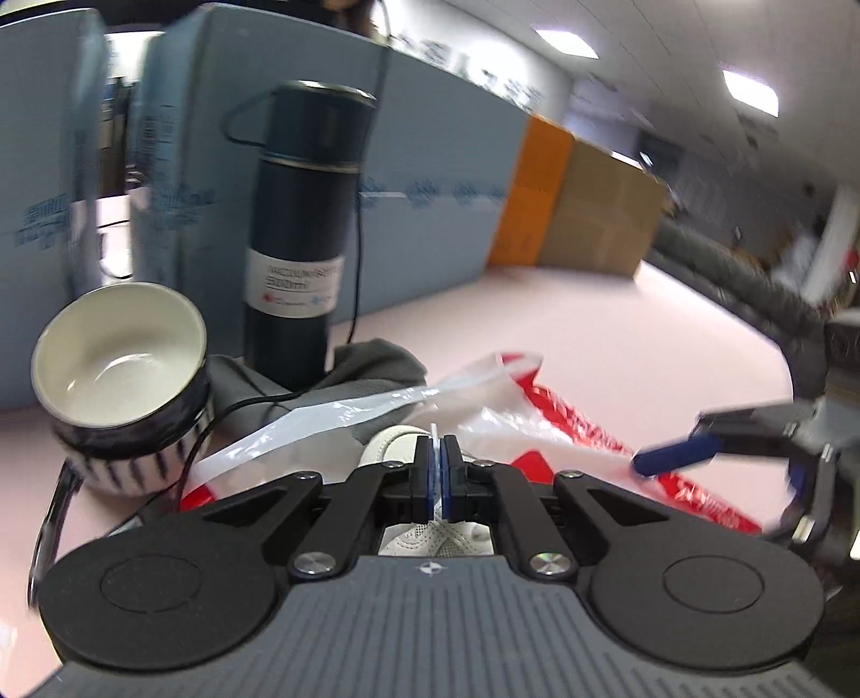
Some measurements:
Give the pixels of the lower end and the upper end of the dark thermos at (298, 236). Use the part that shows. (282, 391) and (329, 84)
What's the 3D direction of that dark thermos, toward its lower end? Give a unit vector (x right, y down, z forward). x=-0.25, y=0.85, z=0.47
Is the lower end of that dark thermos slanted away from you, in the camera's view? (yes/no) yes
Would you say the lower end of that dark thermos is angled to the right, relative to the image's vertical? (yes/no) no
